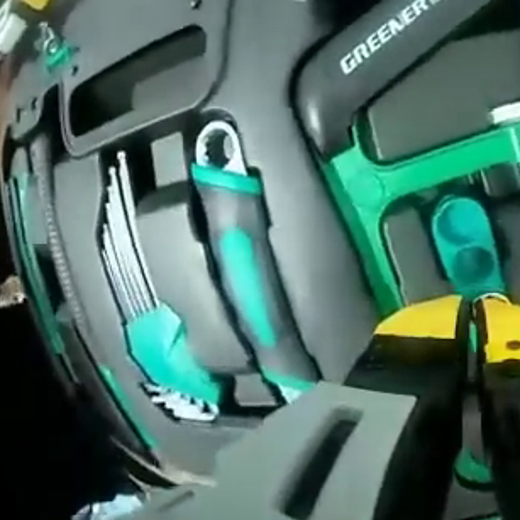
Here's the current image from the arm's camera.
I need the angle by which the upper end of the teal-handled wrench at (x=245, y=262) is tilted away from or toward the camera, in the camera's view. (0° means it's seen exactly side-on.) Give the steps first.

Ends: upper (x=214, y=121); lower (x=302, y=395)
Axis, lower to upper (right, down, forward): x=-0.28, y=-0.95, z=-0.16
Result: 10° toward the camera

